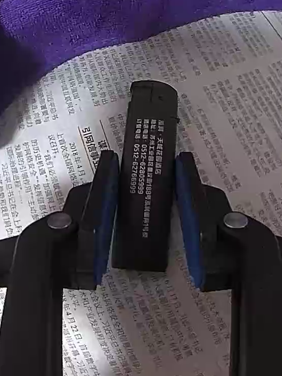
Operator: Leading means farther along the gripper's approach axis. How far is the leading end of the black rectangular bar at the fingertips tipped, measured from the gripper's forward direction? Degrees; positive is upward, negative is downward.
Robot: 48
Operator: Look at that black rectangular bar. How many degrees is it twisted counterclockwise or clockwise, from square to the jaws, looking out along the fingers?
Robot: CW by 6°
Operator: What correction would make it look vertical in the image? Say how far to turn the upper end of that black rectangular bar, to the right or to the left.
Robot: turn it left by 5°
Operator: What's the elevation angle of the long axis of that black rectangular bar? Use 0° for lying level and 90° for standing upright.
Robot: 5°
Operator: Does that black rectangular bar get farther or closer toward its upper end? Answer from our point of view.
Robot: farther
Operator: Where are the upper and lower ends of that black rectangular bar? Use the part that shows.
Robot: (155, 80) and (139, 271)
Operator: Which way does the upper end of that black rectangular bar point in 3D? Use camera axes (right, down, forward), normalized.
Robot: (0.09, -0.99, 0.13)
